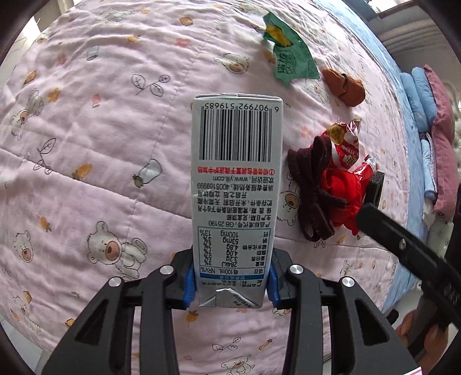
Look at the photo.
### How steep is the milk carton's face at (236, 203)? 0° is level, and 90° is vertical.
24 degrees

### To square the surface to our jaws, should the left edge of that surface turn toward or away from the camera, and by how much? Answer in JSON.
{"turn": "toward", "degrees": 1}

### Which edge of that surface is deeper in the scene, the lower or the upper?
The lower edge

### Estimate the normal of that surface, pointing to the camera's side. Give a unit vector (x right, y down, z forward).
(-0.01, 0.17, -0.99)

